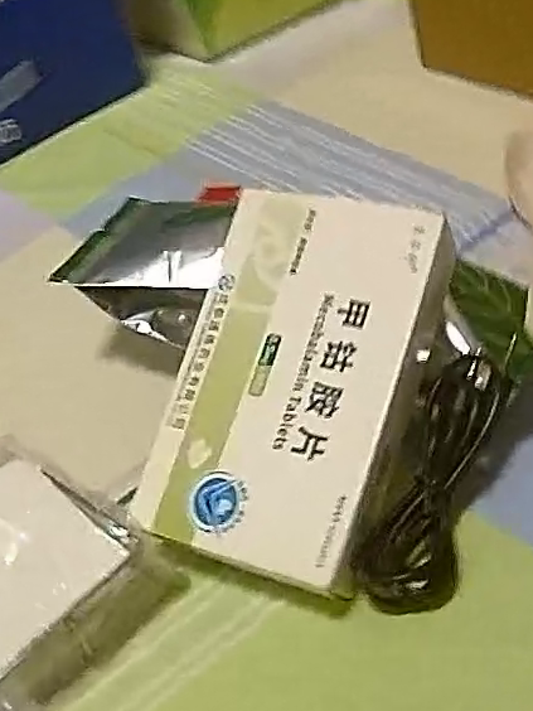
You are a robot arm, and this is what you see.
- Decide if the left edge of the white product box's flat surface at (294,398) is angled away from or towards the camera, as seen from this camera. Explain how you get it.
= Normal (right, down, forward): (-0.35, -0.37, -0.86)
Result: away
